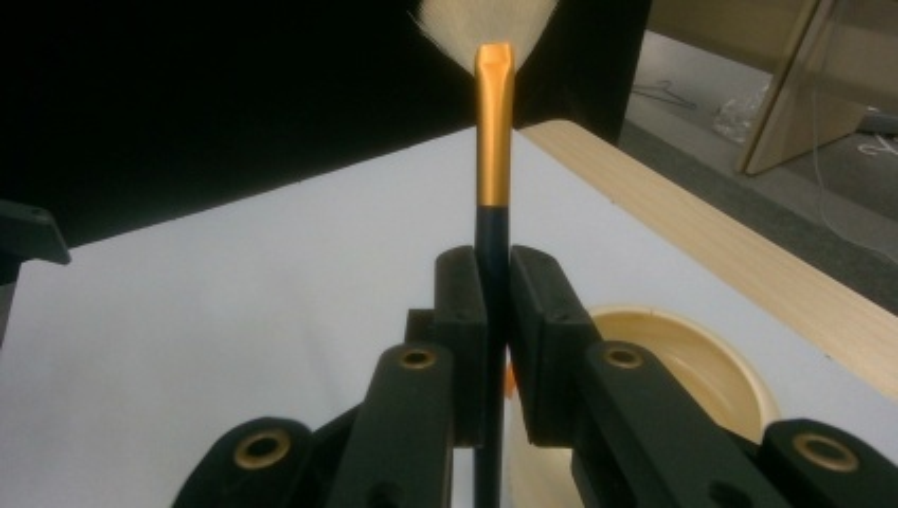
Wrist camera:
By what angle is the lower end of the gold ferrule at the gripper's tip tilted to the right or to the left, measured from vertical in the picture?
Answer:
Left by 1 degree
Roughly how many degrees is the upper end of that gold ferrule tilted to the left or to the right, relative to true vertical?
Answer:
0 degrees
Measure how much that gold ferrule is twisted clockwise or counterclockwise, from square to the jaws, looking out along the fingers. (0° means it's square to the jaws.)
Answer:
0 degrees
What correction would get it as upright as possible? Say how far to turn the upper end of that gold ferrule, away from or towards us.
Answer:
Turn it towards us by 35 degrees
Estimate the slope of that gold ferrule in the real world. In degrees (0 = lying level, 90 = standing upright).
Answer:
55 degrees
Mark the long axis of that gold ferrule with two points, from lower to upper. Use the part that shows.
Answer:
(493, 206) and (496, 43)
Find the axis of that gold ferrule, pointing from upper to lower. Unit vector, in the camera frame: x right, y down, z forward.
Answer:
(-0.01, 0.99, 0.14)
